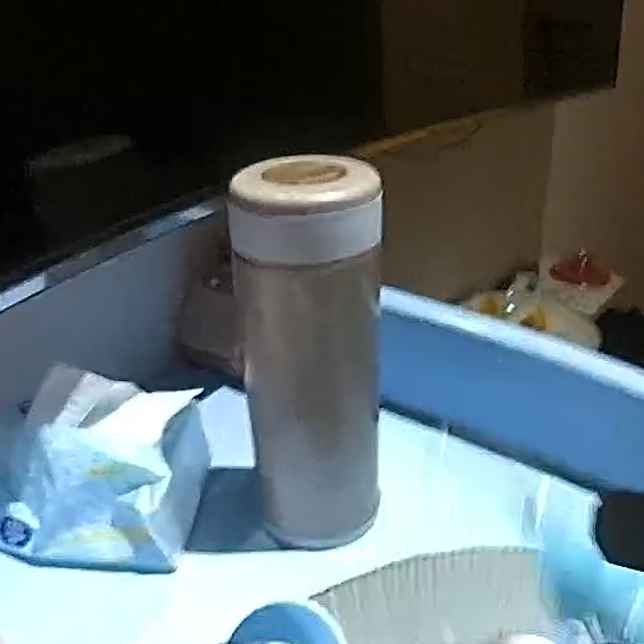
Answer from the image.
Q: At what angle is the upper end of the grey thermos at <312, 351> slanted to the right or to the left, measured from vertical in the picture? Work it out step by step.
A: Ends: upper <302, 153>; lower <326, 548>
Result: 4° to the left.
